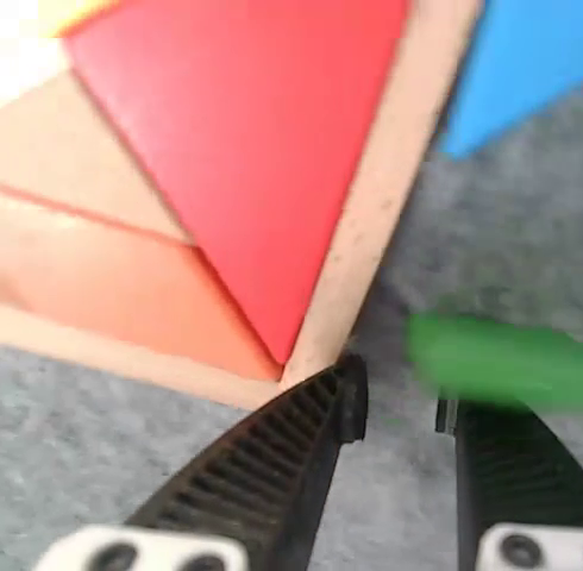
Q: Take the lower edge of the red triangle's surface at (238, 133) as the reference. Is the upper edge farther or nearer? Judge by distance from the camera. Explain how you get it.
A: Normal (right, down, forward): [-0.18, 0.47, -0.86]
Result: Nearer
